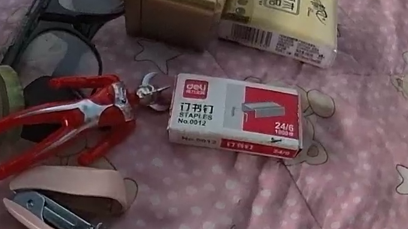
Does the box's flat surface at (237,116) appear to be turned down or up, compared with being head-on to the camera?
Up.

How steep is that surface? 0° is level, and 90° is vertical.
2 degrees.

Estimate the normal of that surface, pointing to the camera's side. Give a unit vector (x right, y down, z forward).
x=0.03, y=-0.53, z=-0.85

